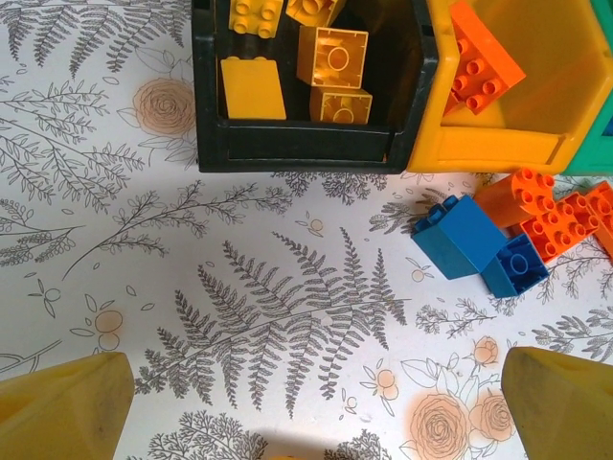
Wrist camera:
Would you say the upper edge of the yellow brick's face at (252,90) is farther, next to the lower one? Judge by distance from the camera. yes
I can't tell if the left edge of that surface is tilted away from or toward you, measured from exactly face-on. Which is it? toward
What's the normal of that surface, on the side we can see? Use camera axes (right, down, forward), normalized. [0.25, -0.25, -0.94]
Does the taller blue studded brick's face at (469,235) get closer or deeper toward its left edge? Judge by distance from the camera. closer
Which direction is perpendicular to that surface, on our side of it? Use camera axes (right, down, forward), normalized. [0.21, -0.25, -0.95]
